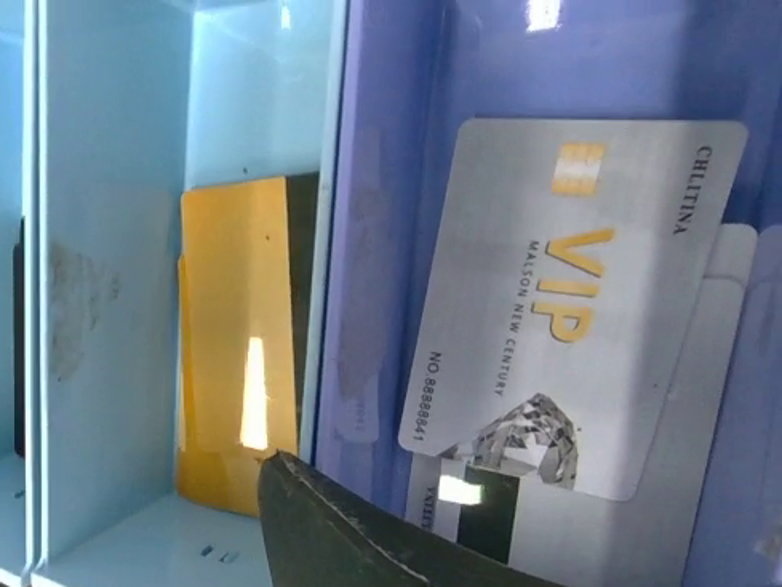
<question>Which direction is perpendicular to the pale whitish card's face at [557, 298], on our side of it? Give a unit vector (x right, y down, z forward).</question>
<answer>(-0.20, 0.05, -0.98)</answer>
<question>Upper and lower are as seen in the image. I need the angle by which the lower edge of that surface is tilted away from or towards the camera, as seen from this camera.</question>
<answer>Away by 3 degrees</answer>
